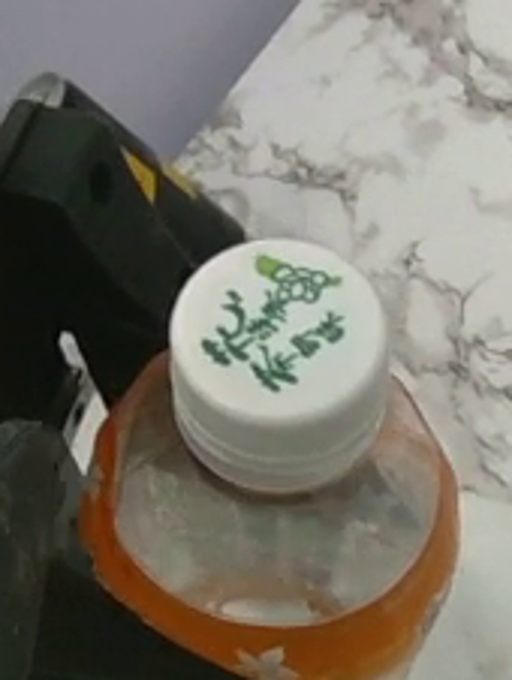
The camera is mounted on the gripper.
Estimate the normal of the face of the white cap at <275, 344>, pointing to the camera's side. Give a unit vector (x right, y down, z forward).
x=-0.04, y=-0.38, z=-0.93
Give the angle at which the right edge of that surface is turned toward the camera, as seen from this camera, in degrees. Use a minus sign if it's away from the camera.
1
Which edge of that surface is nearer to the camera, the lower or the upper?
The lower edge.
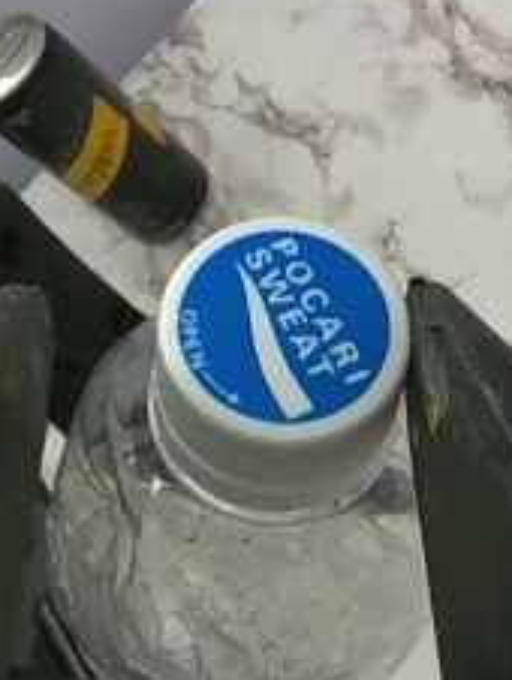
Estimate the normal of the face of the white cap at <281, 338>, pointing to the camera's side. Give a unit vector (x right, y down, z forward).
x=0.05, y=-0.46, z=-0.89
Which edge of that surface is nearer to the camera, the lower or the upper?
The lower edge.
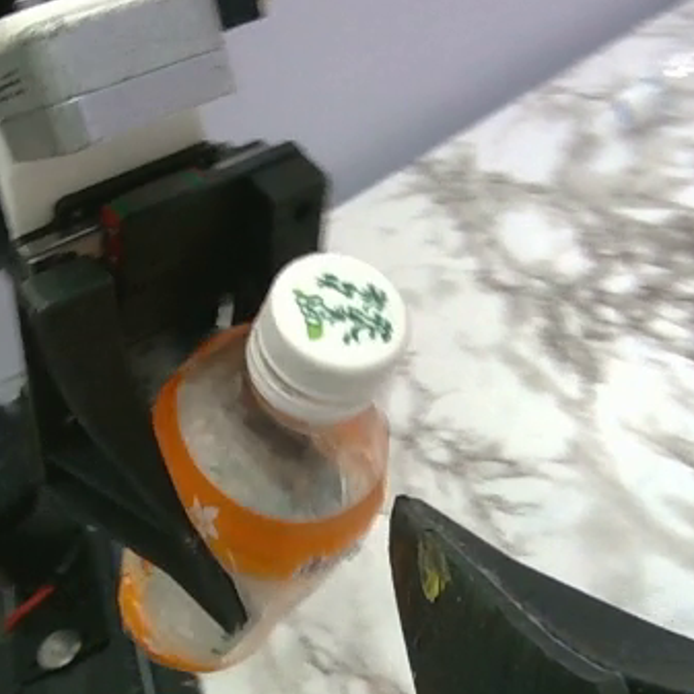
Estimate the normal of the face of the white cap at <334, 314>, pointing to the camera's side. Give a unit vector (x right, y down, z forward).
x=0.26, y=-0.52, z=-0.81
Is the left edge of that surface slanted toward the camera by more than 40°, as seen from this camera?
No.
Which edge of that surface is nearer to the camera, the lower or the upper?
The lower edge.
